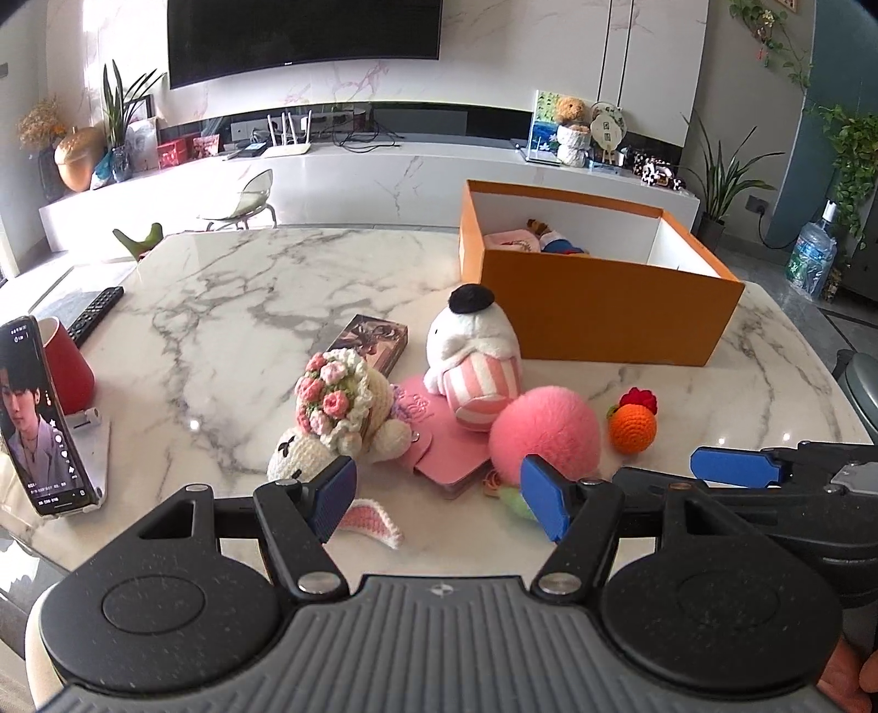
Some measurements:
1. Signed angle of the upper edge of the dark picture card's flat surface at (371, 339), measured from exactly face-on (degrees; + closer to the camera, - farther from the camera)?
-51
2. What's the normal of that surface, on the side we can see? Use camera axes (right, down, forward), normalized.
(0.06, -0.75, -0.66)
